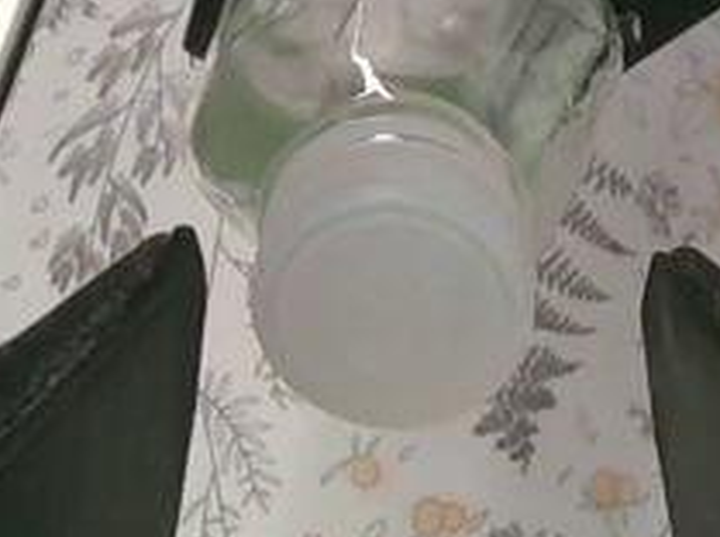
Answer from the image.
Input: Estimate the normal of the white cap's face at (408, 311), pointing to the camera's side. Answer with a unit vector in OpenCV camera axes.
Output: [0.00, 0.48, -0.88]
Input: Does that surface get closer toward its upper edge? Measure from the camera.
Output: yes
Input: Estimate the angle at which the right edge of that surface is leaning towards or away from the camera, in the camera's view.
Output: away by 2 degrees
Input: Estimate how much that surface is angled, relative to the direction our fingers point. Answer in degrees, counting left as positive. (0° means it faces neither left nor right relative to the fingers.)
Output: -3
